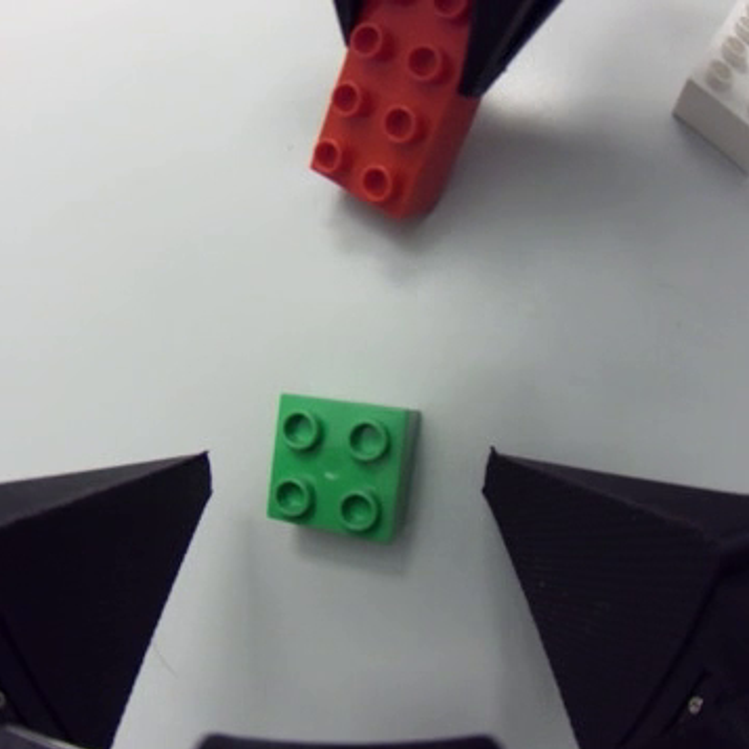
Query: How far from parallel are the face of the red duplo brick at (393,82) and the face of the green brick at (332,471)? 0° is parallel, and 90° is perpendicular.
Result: 37 degrees
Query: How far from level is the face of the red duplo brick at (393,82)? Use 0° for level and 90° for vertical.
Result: 37 degrees
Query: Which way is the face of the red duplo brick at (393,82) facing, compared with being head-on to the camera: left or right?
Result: left
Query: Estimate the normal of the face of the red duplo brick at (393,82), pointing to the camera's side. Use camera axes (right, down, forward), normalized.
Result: [-0.52, 0.45, -0.73]
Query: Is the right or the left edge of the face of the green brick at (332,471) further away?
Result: the left edge
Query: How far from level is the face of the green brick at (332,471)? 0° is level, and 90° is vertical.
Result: 3 degrees
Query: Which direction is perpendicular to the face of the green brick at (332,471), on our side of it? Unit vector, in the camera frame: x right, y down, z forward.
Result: [-0.20, -0.04, -0.98]
